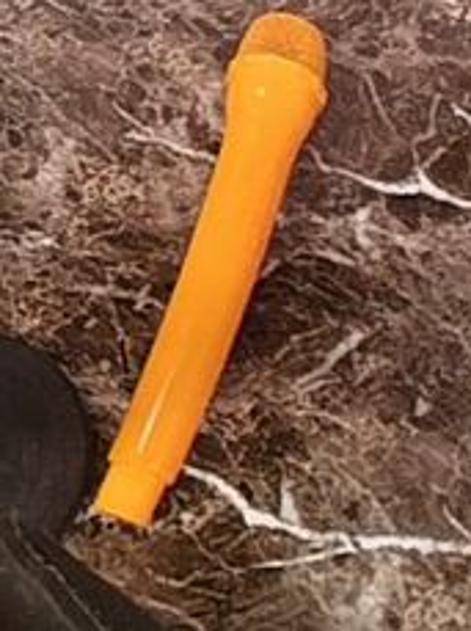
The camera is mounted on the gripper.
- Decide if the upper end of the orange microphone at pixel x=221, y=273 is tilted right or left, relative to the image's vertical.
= Right
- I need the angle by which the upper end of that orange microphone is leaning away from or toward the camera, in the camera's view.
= 16° away
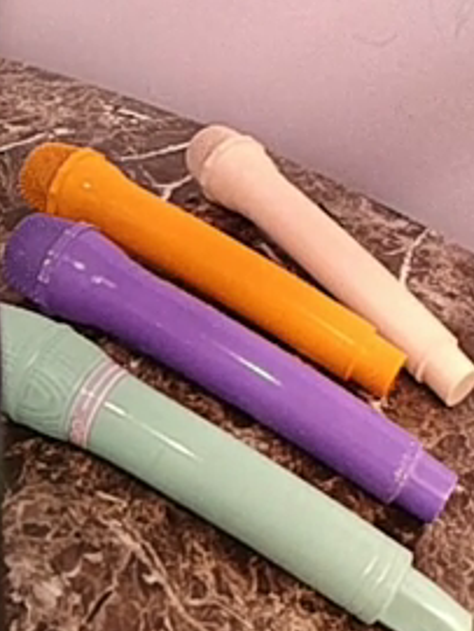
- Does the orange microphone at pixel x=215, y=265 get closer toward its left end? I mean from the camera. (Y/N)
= N
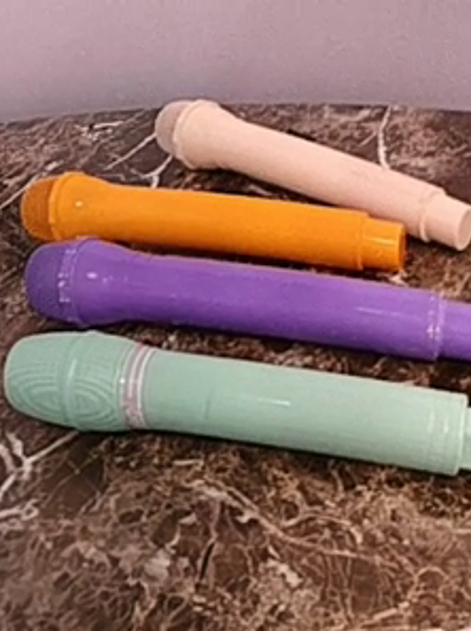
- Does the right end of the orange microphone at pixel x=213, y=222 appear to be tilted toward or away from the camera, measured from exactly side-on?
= Toward
